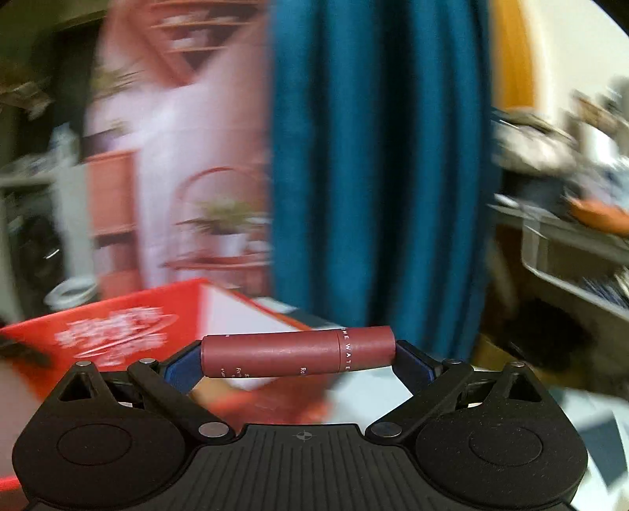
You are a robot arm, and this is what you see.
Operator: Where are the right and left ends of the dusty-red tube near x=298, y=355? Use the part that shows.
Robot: x=395, y=345 and x=200, y=358
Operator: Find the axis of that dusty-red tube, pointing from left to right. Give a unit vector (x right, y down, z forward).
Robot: x=0.99, y=-0.04, z=0.13
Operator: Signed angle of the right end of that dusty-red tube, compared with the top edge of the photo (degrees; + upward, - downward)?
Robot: 4
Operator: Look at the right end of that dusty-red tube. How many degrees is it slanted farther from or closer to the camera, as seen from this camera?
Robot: 4° farther
